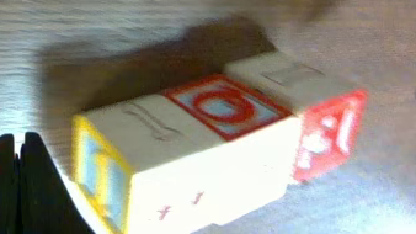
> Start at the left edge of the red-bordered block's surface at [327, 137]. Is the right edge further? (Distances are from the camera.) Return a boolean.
True
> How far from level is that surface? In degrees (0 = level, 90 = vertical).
1 degree
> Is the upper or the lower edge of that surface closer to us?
Upper
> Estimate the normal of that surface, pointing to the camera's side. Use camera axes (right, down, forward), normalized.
[0.70, 0.46, -0.55]
